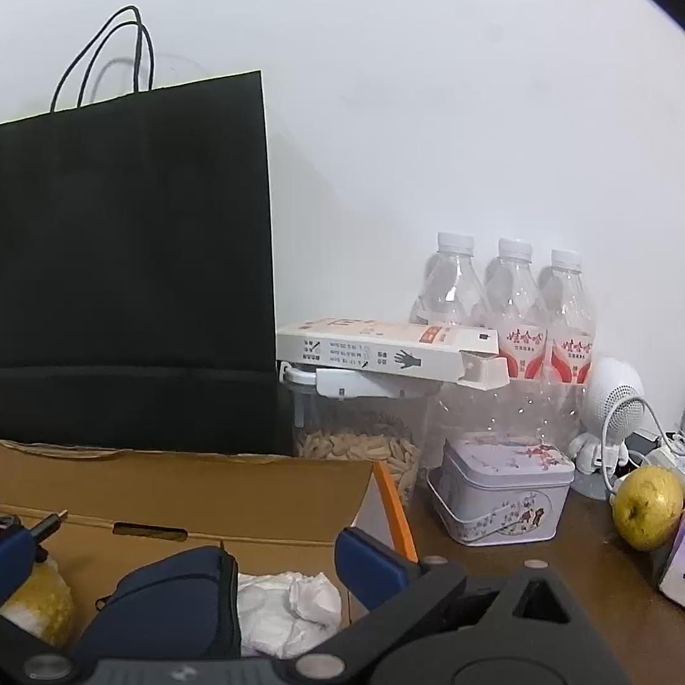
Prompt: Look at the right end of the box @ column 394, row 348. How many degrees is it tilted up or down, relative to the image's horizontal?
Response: down by 6°

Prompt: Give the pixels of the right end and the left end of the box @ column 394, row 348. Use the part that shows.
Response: column 510, row 362 and column 276, row 338

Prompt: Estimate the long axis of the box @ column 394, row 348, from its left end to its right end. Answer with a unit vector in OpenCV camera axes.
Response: x=0.97, y=0.07, z=-0.23

